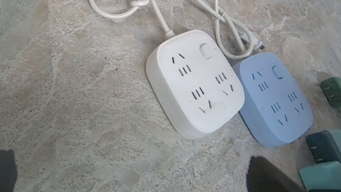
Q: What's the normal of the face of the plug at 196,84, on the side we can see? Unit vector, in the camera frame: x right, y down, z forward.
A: [0.53, -0.31, -0.79]
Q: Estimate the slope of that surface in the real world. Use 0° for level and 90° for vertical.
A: 1 degree.
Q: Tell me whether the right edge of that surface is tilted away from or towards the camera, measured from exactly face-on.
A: Away.
